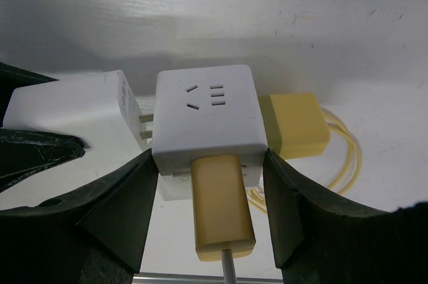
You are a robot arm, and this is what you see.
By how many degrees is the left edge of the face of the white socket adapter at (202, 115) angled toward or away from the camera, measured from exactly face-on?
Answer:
Away by 6 degrees.
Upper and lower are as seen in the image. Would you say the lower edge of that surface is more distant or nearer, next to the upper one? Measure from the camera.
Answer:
Nearer.
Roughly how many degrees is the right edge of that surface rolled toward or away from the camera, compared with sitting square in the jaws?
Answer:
Toward by 1 degree.
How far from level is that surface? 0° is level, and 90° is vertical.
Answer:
66 degrees.
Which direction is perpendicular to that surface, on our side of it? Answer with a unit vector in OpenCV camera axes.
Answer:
x=-0.05, y=-0.49, z=-0.87
